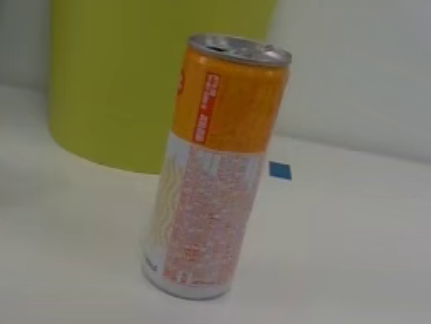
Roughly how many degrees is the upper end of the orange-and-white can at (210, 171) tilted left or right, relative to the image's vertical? 13 deg right
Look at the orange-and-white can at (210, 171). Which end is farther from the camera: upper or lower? lower
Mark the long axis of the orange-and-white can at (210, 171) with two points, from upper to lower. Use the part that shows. (241, 37) and (182, 297)
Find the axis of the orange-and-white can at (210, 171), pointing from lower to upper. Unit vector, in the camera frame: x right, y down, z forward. [0.20, -0.92, -0.34]
